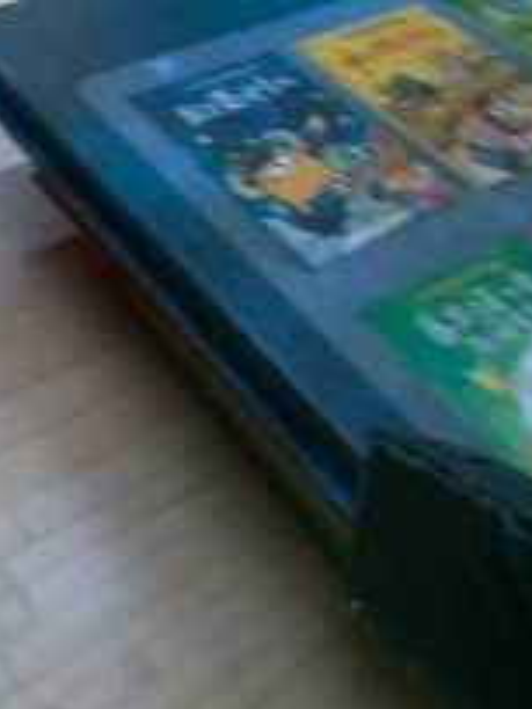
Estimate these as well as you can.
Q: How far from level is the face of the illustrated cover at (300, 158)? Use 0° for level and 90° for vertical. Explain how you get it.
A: Normal (right, down, forward): [0.33, -0.57, -0.75]
Up: [0.41, -0.59, -0.70]
Result: 5°
